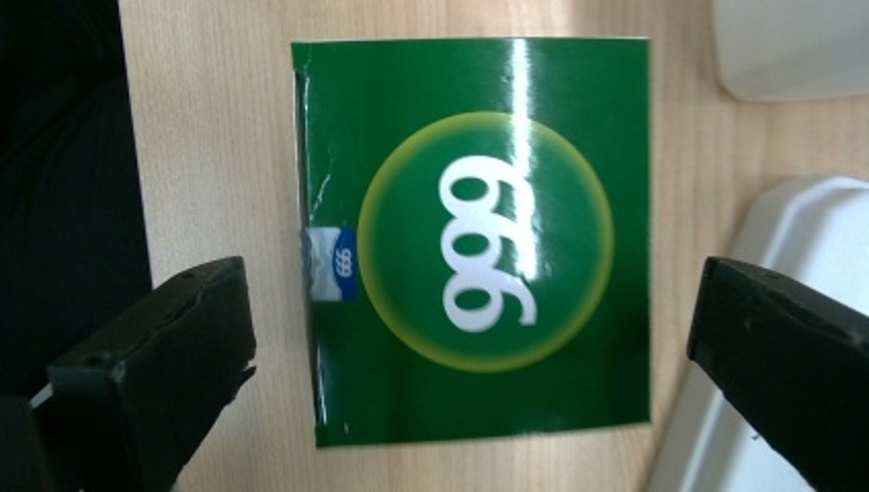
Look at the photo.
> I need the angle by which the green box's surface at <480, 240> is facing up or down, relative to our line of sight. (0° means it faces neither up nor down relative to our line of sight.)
down by 3 deg
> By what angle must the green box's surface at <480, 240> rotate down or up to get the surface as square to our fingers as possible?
turn it down by 14 deg
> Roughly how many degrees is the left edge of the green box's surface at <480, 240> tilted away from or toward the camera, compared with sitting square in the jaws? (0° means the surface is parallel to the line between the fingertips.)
toward by 3 deg
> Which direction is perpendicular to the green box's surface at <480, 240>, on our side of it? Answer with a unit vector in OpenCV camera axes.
x=0.06, y=0.06, z=-1.00
